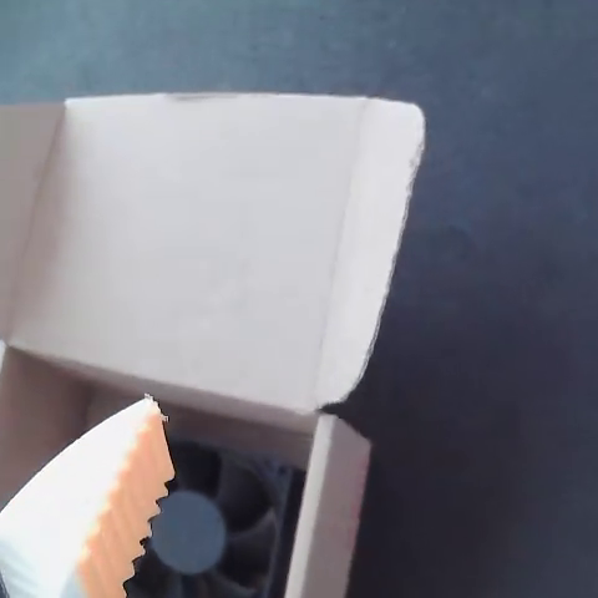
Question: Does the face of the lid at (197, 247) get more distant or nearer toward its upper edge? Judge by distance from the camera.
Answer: More distant.

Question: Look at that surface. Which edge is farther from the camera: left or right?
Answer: The left edge.

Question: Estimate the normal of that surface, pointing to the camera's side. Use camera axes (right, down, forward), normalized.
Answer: (-0.29, -0.17, -0.94)

